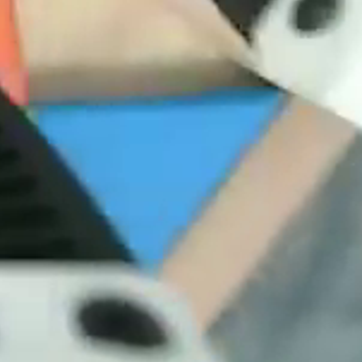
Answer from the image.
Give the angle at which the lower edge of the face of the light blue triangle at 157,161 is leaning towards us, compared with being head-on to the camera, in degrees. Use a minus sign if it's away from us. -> -7
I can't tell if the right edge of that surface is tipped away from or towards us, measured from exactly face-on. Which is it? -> Away from us
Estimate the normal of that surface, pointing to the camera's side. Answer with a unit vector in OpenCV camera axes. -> x=0.31, y=0.13, z=-0.94
